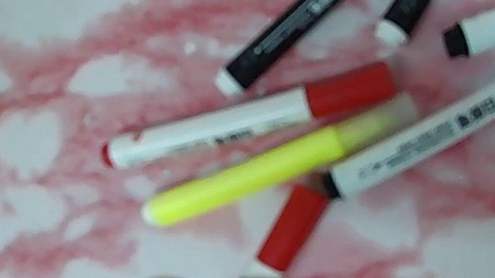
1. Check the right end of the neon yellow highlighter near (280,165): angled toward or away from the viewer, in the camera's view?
Toward the viewer
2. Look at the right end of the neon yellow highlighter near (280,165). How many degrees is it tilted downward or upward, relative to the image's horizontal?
Upward by 23 deg
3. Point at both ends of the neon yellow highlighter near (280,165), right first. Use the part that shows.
(414,104) and (143,218)
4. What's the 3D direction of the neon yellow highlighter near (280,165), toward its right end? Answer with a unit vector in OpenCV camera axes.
(0.89, -0.39, -0.24)
